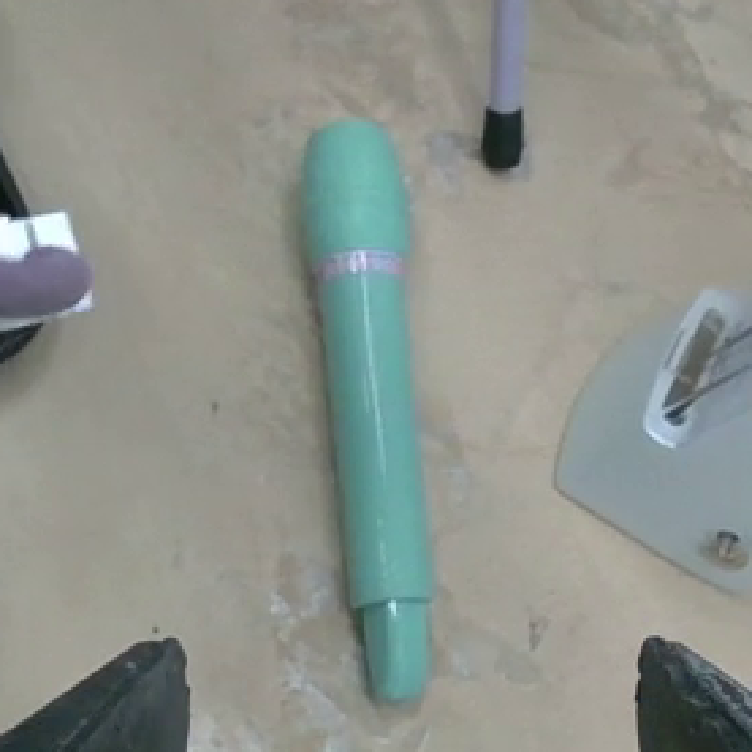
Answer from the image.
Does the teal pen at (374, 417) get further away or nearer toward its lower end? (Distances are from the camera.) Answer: nearer
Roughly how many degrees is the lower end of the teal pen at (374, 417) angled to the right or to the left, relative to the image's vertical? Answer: 4° right
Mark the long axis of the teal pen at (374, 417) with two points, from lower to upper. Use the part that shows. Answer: (395, 702) and (352, 120)
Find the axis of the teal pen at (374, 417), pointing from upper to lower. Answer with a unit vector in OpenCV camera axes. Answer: x=0.07, y=0.95, z=-0.32
